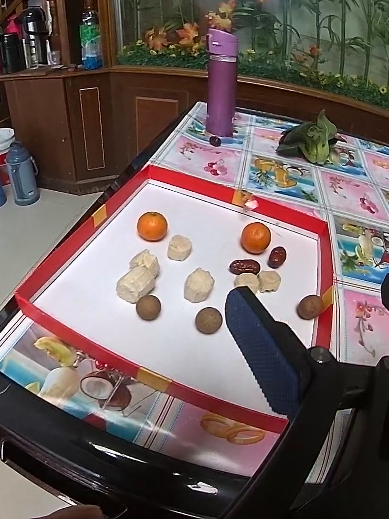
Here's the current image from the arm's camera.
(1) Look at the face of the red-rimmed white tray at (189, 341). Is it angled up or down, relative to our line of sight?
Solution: up
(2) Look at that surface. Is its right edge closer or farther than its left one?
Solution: farther
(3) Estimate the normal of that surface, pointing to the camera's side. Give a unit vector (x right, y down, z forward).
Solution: x=0.18, y=-0.69, z=-0.70
